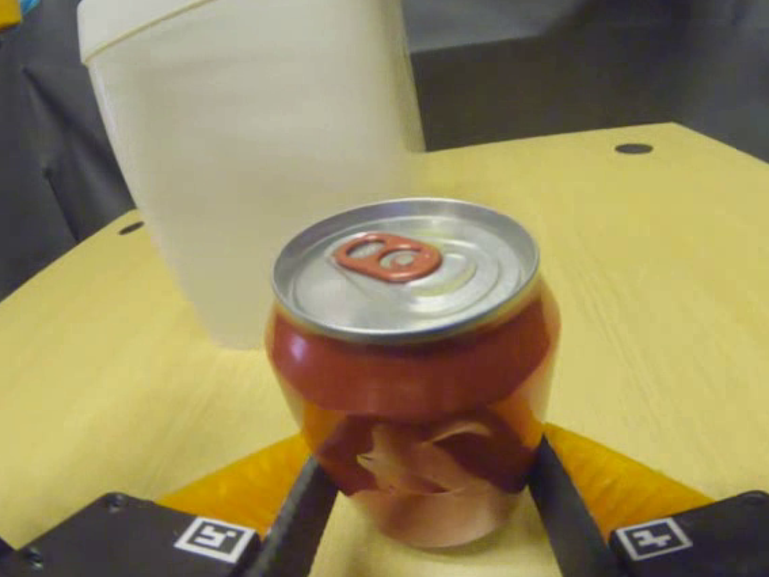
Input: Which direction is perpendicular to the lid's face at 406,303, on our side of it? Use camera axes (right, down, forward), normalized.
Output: (-0.16, -0.72, -0.67)
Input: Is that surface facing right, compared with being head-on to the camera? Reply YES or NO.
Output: NO
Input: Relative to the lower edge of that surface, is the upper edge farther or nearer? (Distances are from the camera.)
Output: farther
